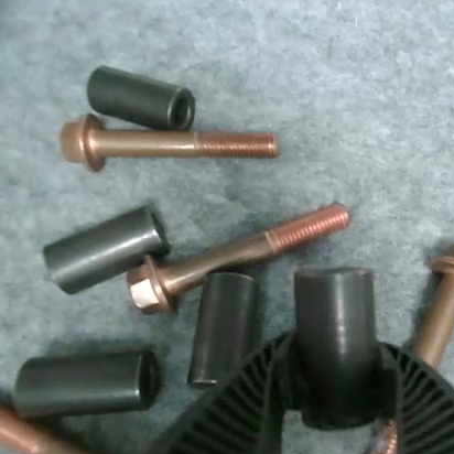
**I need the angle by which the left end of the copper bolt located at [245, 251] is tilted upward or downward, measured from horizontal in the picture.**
21 degrees down.

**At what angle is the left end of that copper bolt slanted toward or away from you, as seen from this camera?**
4 degrees toward.

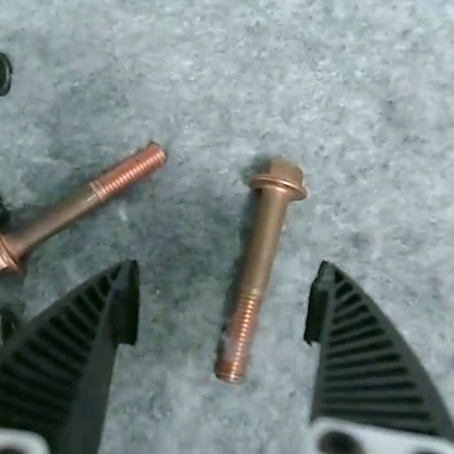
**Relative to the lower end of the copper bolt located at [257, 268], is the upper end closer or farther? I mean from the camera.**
Farther.

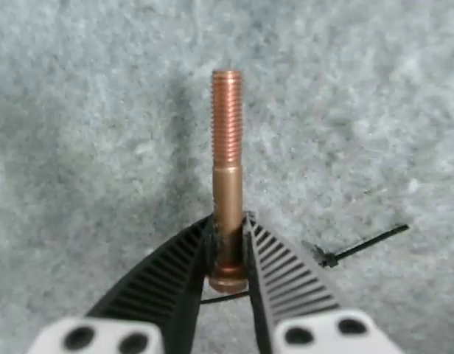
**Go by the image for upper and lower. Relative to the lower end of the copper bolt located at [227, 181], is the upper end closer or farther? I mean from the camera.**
Closer.

